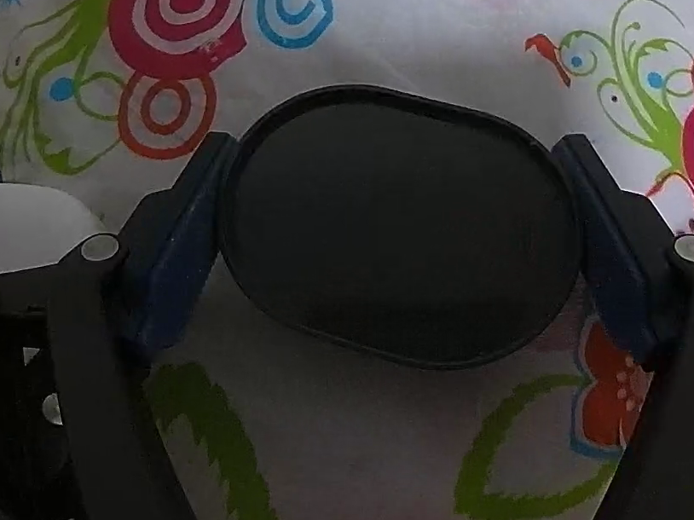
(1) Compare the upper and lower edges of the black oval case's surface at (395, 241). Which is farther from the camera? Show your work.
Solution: Normal (right, down, forward): x=-0.15, y=-0.20, z=-0.97
Result: the upper edge
